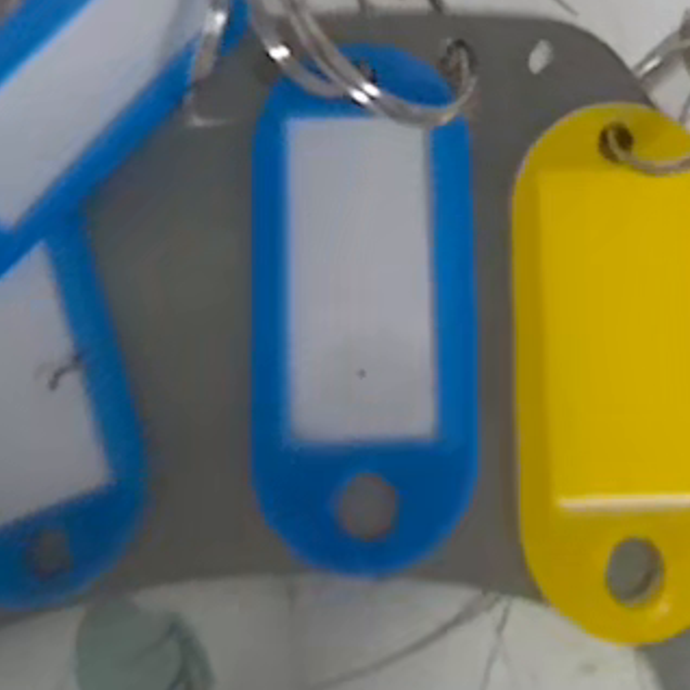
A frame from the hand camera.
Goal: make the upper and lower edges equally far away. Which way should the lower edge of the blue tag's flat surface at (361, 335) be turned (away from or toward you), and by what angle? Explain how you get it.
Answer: Normal (right, down, forward): [-0.03, -0.06, -1.00]
Result: Turn it away from me by 4°.
